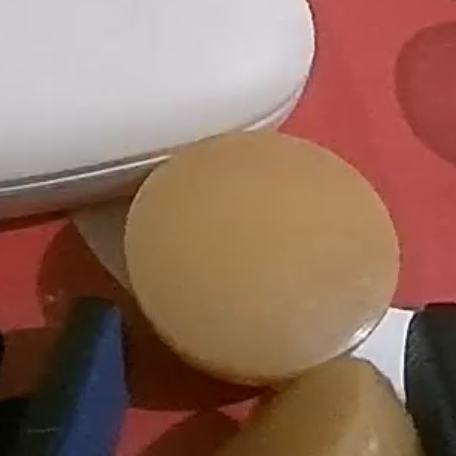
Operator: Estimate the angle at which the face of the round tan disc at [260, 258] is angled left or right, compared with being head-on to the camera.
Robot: 11 degrees right
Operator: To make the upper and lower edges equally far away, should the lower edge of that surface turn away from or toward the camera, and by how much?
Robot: turn it 28 degrees away from the camera
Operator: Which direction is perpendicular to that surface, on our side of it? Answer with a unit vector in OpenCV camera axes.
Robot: x=0.13, y=-0.49, z=-0.86
